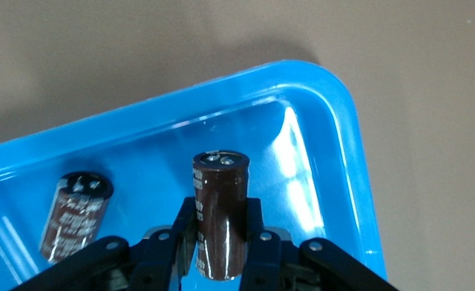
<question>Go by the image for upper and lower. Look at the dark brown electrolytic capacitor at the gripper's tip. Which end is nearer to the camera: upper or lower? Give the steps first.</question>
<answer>Ends: upper (221, 150); lower (220, 280)
Axis, lower to upper (right, down, forward): x=0.02, y=-0.97, z=-0.24
Result: the upper end</answer>
